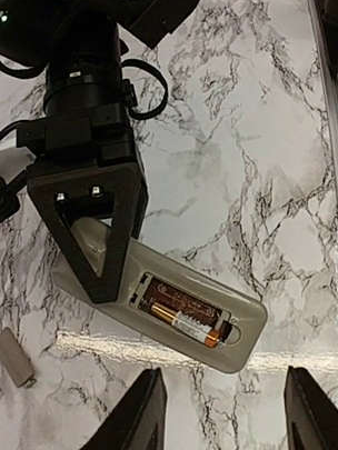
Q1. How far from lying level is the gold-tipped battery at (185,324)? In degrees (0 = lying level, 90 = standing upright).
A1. 8°

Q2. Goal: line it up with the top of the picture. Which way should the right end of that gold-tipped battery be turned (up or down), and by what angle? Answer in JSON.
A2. {"turn": "up", "degrees": 28}

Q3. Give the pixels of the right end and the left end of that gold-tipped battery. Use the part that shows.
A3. (219,341) and (151,305)

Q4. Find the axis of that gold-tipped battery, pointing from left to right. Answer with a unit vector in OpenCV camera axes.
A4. (0.87, 0.45, -0.22)

